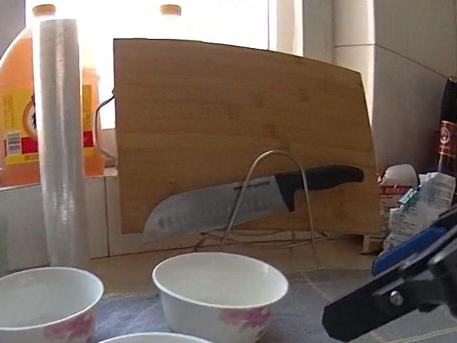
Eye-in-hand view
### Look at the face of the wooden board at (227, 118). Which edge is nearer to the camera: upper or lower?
Lower.

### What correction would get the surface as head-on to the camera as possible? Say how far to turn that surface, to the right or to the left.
Turn it left by 21 deg.

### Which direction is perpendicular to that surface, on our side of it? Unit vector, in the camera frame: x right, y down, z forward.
x=0.34, y=-0.24, z=-0.91

